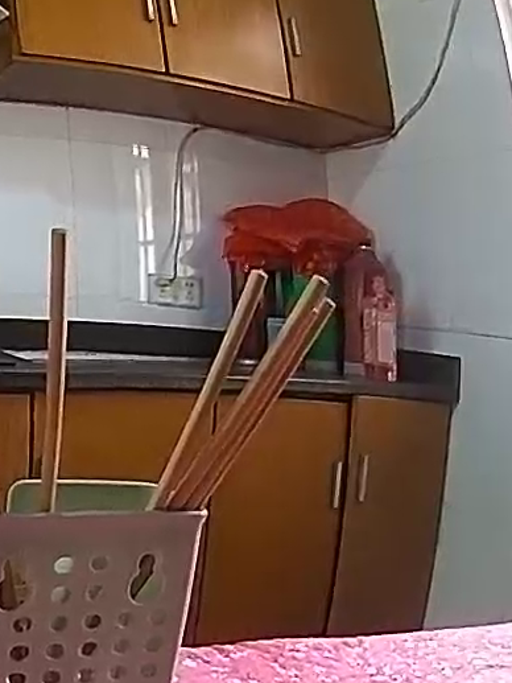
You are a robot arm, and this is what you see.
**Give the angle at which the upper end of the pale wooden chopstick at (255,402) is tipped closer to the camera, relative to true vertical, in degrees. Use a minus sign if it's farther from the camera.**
7

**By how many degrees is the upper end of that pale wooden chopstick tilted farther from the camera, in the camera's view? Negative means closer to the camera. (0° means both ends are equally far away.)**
-10

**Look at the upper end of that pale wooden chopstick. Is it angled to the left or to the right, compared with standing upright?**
right

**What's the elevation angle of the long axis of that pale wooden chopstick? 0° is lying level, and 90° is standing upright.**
60 deg

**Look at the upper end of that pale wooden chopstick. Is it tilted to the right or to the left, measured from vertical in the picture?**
right

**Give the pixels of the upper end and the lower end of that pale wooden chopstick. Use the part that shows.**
(328,283) and (176,519)

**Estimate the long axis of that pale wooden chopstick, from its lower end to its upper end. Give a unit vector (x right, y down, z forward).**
x=0.55, y=-0.83, z=-0.11

